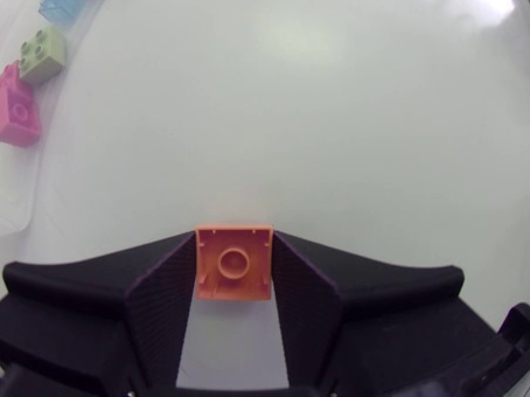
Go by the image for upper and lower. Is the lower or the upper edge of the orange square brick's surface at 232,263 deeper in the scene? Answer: lower
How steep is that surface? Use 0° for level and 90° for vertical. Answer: 6 degrees
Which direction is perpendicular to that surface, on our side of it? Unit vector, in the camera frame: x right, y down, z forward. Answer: [0.05, 0.11, -0.99]
